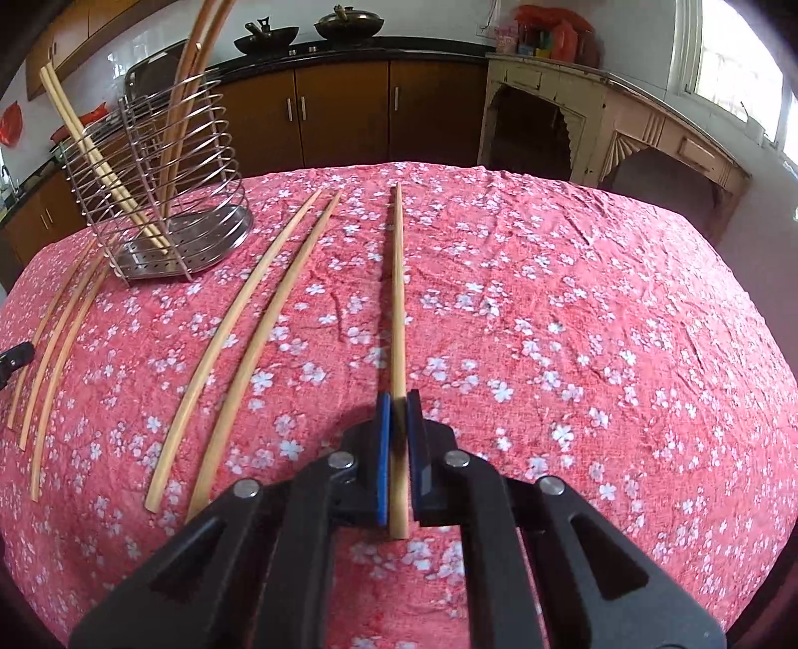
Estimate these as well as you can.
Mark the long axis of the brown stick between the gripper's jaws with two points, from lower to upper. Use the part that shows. [399, 538] and [398, 182]
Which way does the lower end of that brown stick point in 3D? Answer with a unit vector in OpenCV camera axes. [0.00, 0.77, -0.64]
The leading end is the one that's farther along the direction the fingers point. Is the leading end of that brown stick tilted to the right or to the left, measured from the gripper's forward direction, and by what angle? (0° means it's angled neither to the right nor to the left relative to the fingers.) 0°
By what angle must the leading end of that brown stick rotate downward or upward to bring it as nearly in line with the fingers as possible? turn it downward by 36°
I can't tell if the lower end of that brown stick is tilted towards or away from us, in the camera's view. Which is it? towards us
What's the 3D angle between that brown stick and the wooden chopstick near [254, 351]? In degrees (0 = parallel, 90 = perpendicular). 9°
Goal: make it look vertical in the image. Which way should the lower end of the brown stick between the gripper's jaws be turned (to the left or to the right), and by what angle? 0°
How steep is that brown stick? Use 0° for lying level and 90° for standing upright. 0°
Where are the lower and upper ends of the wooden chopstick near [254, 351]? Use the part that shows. [194, 521] and [342, 192]
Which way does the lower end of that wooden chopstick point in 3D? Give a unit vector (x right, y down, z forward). [-0.14, 0.77, -0.62]
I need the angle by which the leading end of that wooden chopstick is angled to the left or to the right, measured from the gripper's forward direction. to the right by 10°
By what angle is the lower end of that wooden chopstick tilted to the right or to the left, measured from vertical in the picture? to the left by 24°
